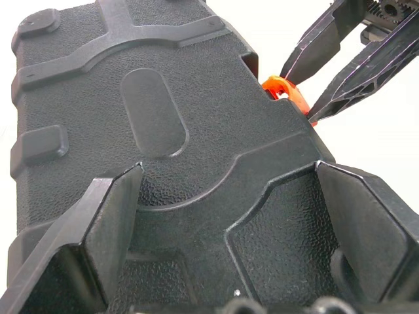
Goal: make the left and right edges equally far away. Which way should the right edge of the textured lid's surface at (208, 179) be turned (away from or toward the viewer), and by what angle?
Turn it 3° away from the viewer
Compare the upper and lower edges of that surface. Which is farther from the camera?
Upper
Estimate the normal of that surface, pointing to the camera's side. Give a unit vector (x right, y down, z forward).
x=-0.05, y=-0.52, z=-0.85
